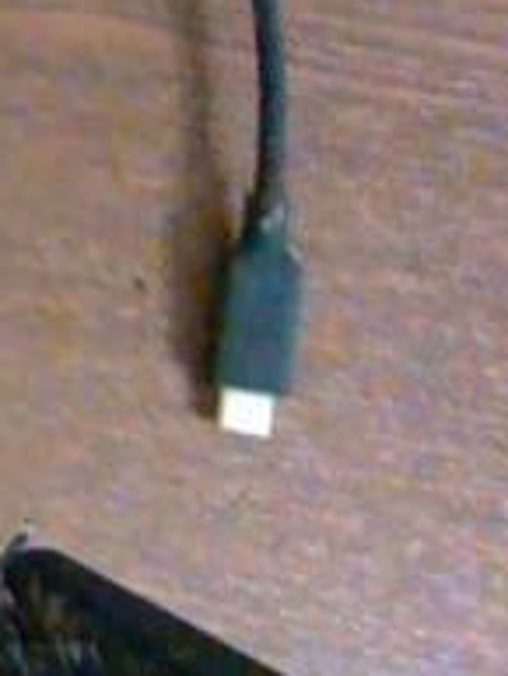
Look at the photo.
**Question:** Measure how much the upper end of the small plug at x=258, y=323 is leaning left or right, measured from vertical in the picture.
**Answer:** Right by 6°.

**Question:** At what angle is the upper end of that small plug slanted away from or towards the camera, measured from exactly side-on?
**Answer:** Away by 8°.

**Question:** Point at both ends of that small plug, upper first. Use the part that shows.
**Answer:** x=269, y=214 and x=246, y=433

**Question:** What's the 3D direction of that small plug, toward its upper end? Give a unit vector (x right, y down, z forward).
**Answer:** x=0.12, y=-0.99, z=0.12

